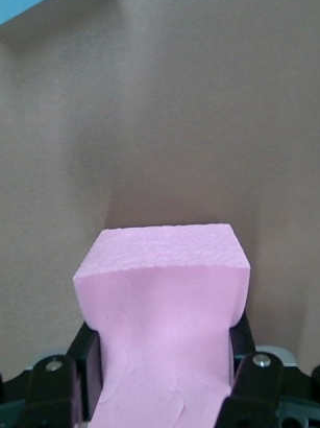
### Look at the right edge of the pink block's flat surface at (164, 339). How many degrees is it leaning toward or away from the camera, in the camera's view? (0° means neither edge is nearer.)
2° toward.

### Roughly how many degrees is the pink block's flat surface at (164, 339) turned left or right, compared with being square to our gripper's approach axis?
1° right.

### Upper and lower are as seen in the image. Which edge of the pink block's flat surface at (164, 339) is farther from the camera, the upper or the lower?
Lower.

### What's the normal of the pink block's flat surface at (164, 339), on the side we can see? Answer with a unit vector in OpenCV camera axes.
(-0.05, 0.17, -0.98)

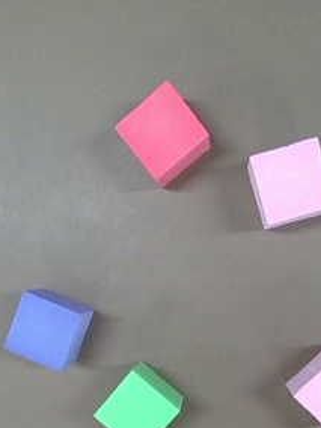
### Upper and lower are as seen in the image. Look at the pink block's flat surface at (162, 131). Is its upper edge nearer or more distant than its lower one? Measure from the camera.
More distant.

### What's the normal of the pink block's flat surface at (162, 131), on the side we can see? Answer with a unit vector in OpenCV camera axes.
(-0.09, -0.08, -0.99)

